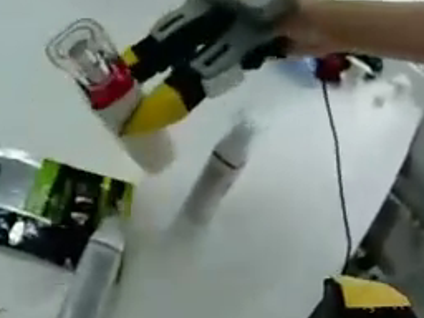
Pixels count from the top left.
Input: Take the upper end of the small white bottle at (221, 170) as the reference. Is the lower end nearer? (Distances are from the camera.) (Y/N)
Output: N
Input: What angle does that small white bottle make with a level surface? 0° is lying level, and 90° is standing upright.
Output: 89°
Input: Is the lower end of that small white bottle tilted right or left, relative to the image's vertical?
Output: Left
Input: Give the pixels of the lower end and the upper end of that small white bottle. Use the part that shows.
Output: (190, 219) and (250, 121)
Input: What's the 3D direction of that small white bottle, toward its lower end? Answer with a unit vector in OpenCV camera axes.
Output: [-0.42, 0.73, 0.53]
